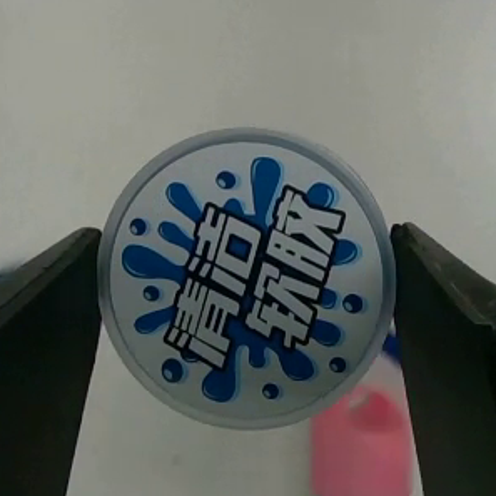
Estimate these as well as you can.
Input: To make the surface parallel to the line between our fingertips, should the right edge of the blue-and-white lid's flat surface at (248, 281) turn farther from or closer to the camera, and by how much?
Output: turn it farther from the camera by 5 degrees
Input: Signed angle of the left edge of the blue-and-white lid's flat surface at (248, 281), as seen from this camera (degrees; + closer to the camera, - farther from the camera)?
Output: -8
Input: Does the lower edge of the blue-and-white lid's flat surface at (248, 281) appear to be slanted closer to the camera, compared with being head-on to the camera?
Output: no
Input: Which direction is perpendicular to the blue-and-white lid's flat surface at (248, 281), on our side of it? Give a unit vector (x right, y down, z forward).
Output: (-0.13, 0.12, -0.98)
